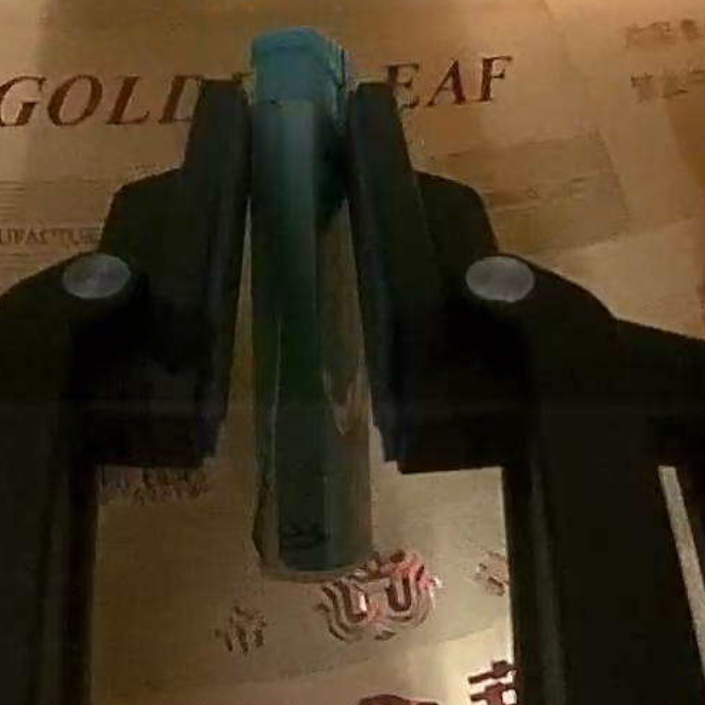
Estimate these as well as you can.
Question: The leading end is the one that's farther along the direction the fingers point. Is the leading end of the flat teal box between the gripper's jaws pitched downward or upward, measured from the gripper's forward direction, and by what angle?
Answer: 44° up

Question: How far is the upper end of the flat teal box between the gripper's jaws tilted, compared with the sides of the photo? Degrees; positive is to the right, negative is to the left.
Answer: -3

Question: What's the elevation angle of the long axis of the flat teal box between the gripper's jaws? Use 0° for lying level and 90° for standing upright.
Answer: 9°

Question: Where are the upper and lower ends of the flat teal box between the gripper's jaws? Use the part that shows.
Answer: [295, 29] and [320, 580]

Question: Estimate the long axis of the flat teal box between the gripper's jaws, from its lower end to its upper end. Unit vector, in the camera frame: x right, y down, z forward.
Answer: [-0.06, -1.00, -0.01]

